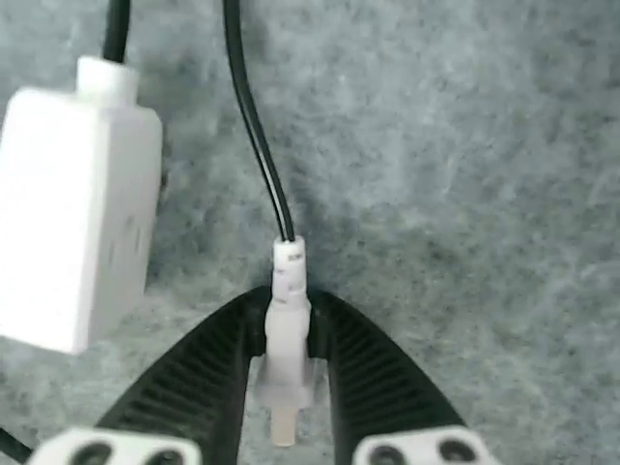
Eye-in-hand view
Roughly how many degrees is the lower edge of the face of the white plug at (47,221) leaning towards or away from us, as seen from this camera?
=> away from us by 14 degrees
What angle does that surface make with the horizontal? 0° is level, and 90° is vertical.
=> 5 degrees
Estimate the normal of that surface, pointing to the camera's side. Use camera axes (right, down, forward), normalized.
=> (0.06, 0.23, -0.97)
